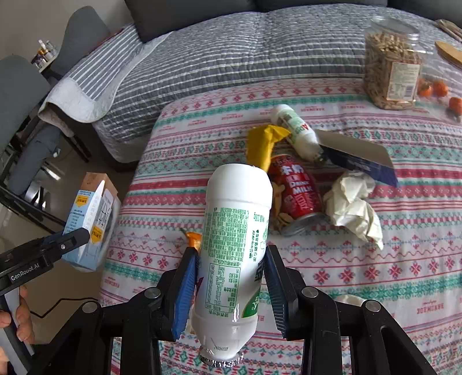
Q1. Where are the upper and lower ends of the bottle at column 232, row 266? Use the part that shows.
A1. column 244, row 164 and column 217, row 367

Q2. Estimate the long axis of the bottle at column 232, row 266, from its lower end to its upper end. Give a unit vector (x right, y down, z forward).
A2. x=0.13, y=-0.98, z=0.17

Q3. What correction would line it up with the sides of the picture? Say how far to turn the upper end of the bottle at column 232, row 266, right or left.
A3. turn it left by 8°

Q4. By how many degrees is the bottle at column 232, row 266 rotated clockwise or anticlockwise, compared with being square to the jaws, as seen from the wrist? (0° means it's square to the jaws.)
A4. clockwise by 8°

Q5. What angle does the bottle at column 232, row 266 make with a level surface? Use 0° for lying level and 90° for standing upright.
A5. 17°

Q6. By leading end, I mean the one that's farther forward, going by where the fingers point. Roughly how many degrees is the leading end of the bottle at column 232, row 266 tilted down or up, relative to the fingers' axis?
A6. up by 67°

